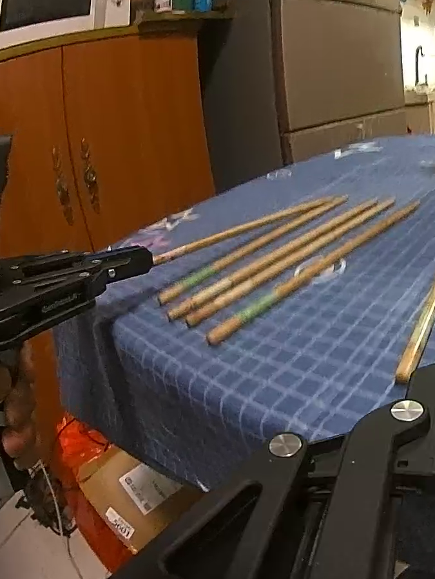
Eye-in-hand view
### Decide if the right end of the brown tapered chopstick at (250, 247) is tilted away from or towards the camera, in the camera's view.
away from the camera

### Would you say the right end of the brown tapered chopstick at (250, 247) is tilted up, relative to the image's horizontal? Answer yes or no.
yes

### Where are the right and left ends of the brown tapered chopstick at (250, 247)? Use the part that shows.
(346, 196) and (158, 301)

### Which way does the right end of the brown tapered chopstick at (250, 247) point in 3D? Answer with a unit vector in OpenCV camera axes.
[0.76, -0.45, 0.46]

